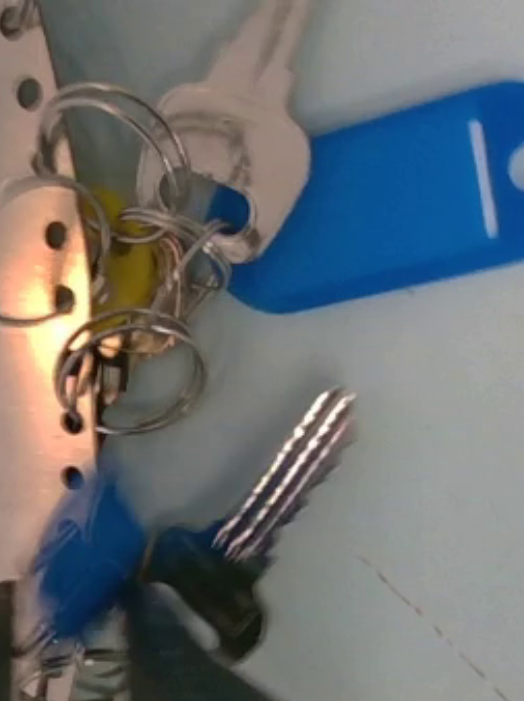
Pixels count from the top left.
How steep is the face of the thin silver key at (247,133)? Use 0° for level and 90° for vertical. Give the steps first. Normal (right, down, forward): [-0.21, 0.14, -0.97]
Up: [-0.24, 0.21, -0.95]
Result: 4°.
